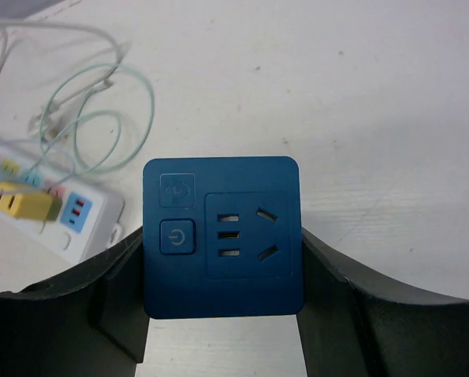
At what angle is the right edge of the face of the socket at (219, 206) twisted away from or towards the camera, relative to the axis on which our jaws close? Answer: away by 1 degree
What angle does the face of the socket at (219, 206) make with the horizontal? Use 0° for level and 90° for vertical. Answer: 22 degrees
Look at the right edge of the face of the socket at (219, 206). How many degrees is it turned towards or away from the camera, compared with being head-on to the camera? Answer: 0 degrees
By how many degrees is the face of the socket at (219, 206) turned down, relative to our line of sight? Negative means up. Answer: -6
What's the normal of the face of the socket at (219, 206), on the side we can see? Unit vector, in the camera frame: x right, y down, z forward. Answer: x=0.04, y=-0.16, z=-0.99
